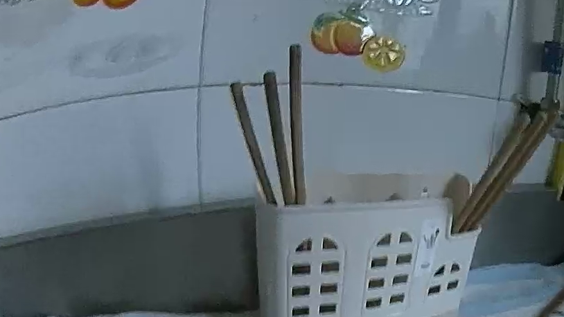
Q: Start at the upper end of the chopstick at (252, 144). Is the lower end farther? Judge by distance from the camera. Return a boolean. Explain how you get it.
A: Ends: lower (272, 206); upper (233, 82)
Axis, upper to lower (right, down, forward): x=0.24, y=0.80, z=0.55
Result: true
